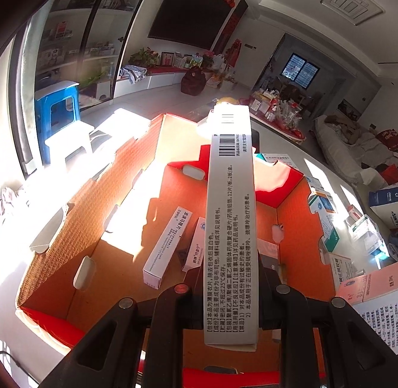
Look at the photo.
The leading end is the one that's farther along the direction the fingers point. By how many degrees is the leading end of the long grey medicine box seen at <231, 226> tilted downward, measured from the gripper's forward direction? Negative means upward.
-55
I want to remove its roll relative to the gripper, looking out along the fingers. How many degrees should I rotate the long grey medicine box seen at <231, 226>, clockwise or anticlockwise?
turn it anticlockwise by 1°
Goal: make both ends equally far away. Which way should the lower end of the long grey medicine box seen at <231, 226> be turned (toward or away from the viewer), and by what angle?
turn it away from the viewer by 22°
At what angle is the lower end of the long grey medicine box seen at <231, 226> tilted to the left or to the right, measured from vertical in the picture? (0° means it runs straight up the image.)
left by 1°
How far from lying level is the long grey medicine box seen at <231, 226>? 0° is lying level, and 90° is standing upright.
21°
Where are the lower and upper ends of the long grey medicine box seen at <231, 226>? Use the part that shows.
<229, 347> and <232, 105>
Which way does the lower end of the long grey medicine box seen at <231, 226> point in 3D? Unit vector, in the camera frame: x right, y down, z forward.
[-0.08, 0.92, -0.39]
